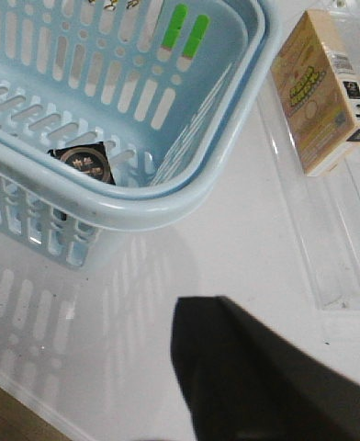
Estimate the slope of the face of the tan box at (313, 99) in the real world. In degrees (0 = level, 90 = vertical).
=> 89 degrees
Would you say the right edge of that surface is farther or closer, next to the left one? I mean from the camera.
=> closer
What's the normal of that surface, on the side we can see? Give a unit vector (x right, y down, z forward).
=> [-0.93, -0.02, -0.36]
